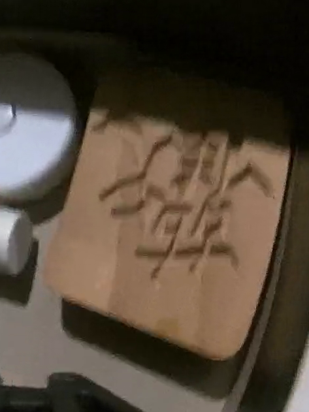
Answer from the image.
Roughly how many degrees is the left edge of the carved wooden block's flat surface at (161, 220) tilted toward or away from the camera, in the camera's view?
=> 5° away.
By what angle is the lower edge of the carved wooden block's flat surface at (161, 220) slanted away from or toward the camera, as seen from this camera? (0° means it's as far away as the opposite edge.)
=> 12° toward.
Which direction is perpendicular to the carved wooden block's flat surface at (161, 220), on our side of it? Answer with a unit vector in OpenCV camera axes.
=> (-0.10, -0.23, -0.97)
